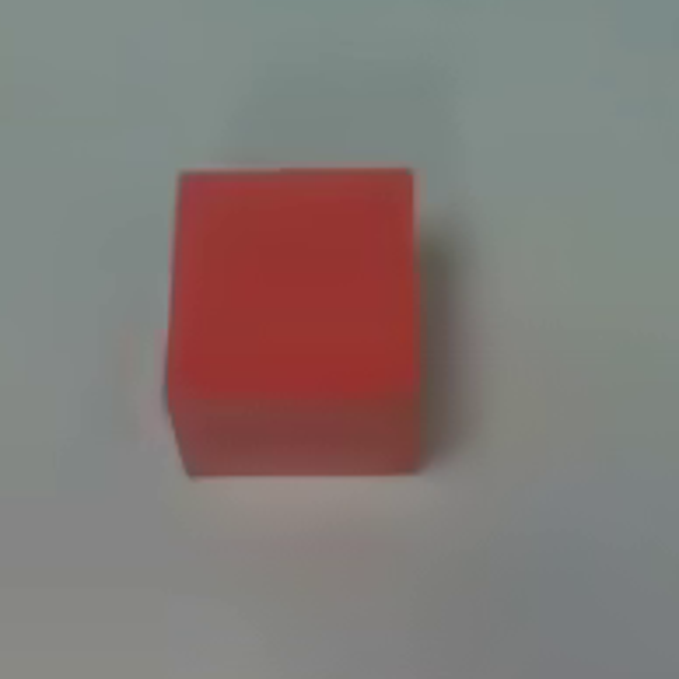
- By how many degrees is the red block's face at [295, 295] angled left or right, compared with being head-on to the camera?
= 5 degrees left.
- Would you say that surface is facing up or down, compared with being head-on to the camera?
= Up.
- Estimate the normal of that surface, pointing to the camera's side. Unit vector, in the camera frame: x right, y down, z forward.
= [-0.07, -0.29, -0.95]
